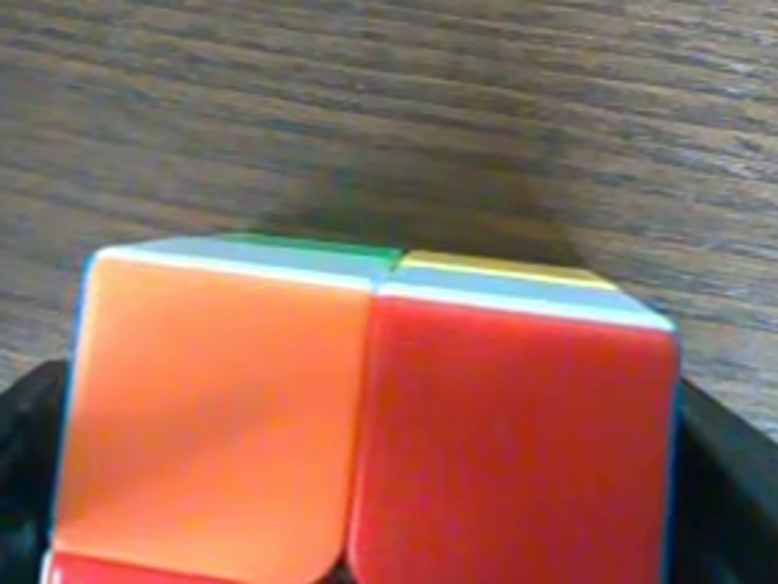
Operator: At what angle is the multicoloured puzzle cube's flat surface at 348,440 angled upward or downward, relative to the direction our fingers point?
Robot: 32° up.
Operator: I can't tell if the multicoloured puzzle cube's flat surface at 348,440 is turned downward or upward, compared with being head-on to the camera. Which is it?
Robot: Down.
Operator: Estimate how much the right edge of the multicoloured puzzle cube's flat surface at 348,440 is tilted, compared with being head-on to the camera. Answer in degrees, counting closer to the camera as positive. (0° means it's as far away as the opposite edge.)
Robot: 4
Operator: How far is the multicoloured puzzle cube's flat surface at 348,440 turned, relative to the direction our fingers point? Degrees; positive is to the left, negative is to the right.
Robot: 4
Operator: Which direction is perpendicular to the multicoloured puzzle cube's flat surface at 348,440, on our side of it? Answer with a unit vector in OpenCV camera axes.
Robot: (-0.03, 0.11, -0.99)
